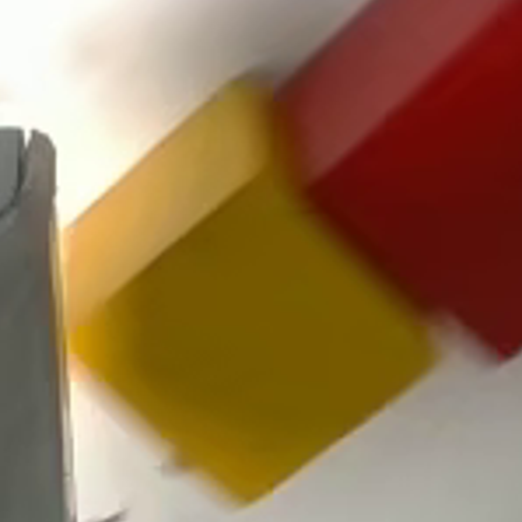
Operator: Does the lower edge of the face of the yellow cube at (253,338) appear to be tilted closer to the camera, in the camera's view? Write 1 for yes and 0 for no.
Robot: 0
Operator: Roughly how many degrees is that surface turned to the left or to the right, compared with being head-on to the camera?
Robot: to the right by 4°
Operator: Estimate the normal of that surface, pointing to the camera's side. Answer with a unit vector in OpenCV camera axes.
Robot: [0.07, 0.44, -0.89]
